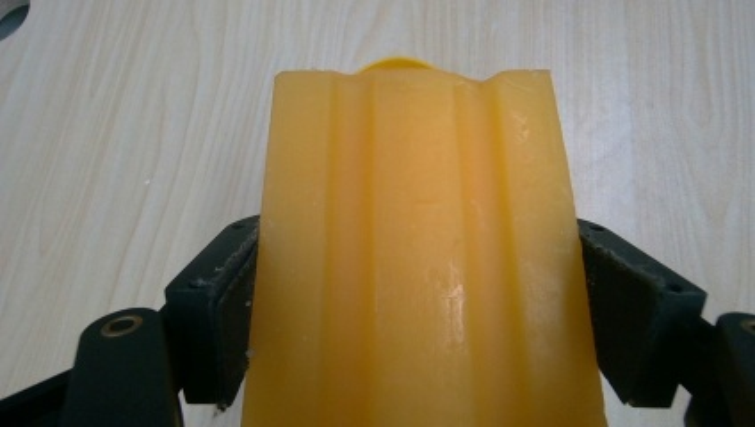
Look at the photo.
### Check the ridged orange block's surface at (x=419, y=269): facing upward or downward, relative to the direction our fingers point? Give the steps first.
Normal (right, down, forward): [-0.02, -0.25, -0.97]
Fingers: [0.00, -0.30, 0.95]
Result: up

